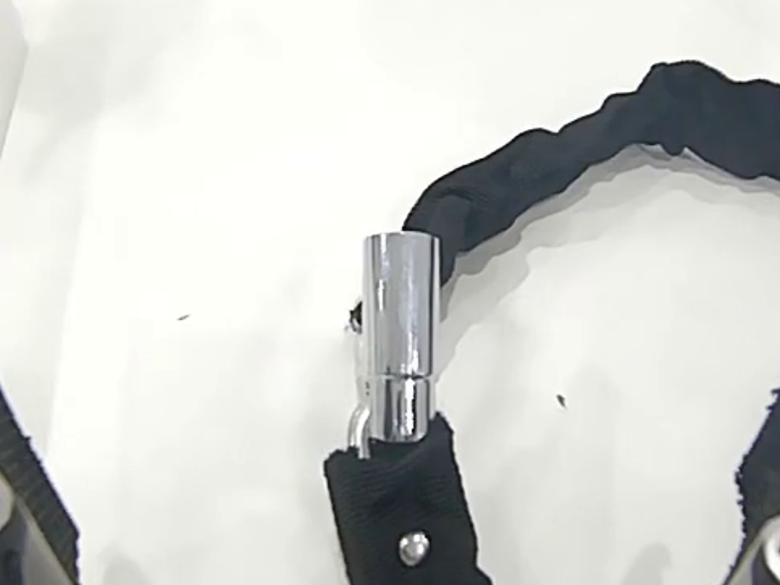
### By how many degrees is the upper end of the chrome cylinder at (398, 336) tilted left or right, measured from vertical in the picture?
1° right.

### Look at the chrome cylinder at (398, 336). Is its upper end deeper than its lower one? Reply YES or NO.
YES

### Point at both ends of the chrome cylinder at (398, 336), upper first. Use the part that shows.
(400, 232) and (395, 441)

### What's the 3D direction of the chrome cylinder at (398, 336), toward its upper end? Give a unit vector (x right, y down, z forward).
[0.03, -0.98, 0.22]

